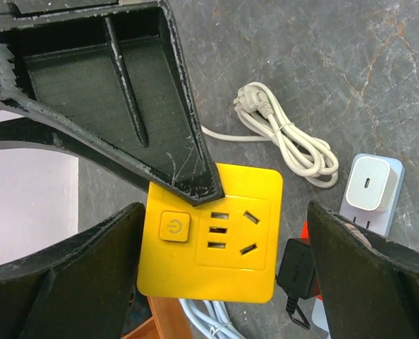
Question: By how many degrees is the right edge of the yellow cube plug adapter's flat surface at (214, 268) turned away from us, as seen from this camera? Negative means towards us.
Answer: 7

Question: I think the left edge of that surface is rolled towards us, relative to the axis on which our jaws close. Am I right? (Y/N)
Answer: Y

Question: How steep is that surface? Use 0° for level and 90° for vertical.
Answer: 47°

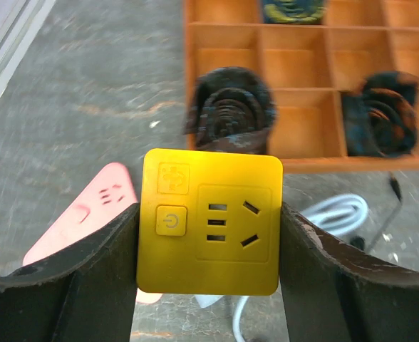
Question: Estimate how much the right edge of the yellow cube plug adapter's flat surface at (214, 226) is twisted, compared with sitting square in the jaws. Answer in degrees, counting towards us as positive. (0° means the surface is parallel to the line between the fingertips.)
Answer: -3

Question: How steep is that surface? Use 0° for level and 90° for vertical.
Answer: 8°

